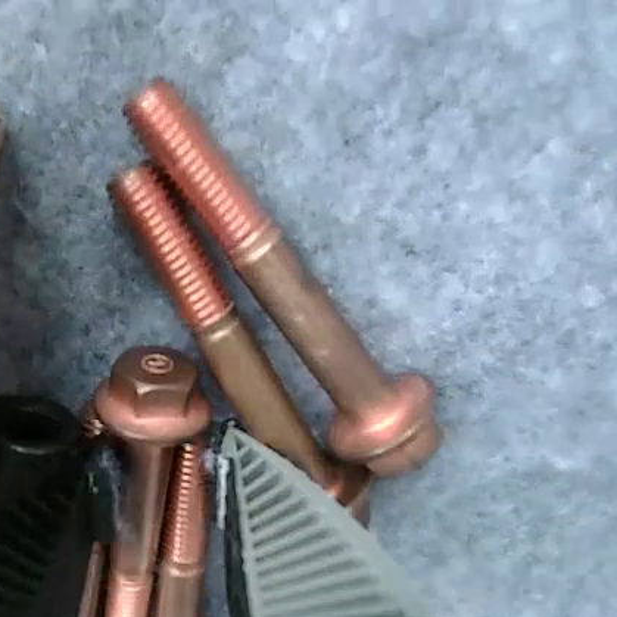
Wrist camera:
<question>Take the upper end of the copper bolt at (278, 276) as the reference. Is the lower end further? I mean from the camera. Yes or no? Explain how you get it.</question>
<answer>Ends: lower (415, 466); upper (143, 89)
Axis, upper to lower (right, down, forward): x=0.55, y=0.79, z=0.28
Result: yes</answer>
